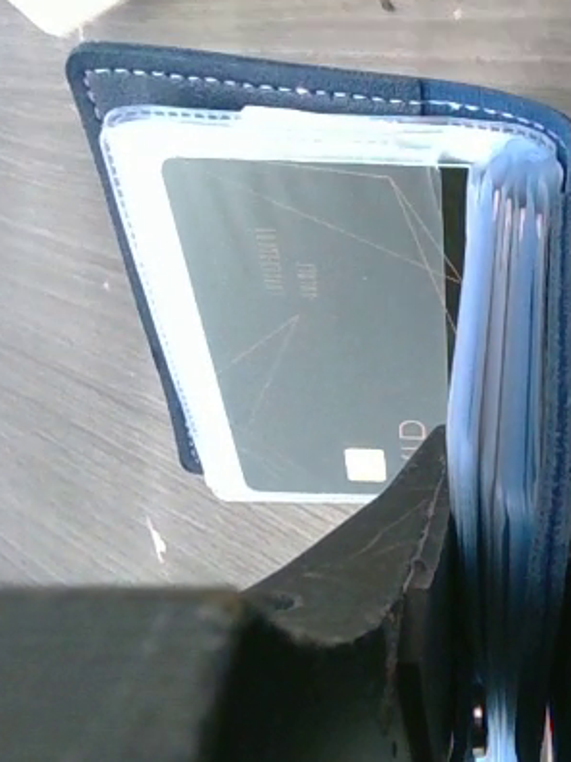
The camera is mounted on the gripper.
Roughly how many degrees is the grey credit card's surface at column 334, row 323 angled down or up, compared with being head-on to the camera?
40° down
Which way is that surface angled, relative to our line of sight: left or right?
Left
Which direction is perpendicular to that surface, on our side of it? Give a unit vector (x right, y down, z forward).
x=-0.26, y=0.68, z=-0.68
